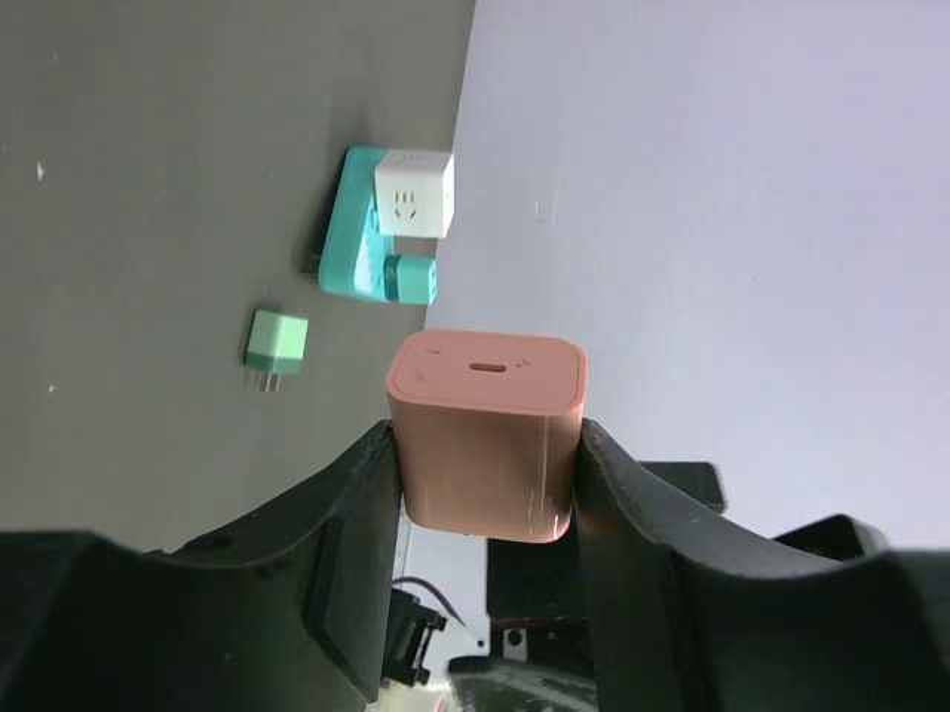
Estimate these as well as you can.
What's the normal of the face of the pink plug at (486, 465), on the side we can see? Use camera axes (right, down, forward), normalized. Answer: x=-0.14, y=0.59, z=-0.80
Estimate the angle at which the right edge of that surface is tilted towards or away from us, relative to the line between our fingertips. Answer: towards by 6 deg
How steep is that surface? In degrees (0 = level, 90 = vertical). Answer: 78 deg
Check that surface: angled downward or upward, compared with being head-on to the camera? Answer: down
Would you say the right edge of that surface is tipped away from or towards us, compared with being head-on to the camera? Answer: towards
